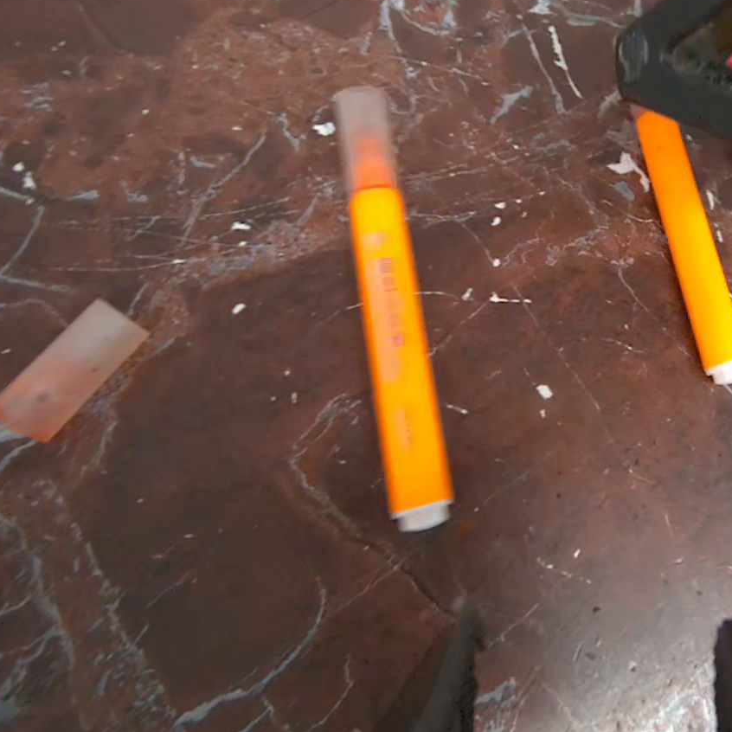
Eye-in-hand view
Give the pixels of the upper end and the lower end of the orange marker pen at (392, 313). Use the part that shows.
(356, 87) and (427, 528)

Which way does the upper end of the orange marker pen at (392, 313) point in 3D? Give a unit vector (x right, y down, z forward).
(-0.15, -0.94, 0.31)

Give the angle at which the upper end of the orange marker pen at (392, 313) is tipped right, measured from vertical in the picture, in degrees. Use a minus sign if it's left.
-9

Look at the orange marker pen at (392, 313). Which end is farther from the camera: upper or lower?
the upper end

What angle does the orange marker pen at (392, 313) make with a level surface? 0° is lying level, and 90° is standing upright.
4 degrees

